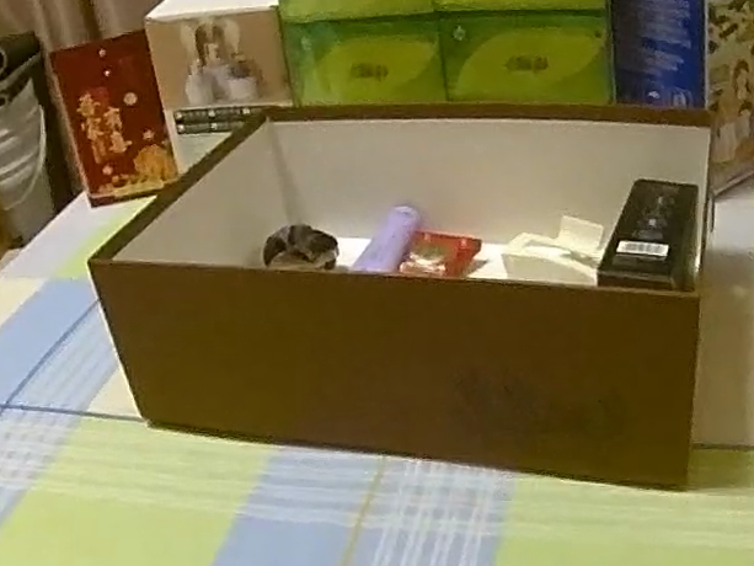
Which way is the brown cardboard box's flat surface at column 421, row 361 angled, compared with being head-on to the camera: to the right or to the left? Left
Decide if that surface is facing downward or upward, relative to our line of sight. Down
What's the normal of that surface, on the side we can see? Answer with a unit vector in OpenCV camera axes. x=-0.34, y=0.52, z=-0.79
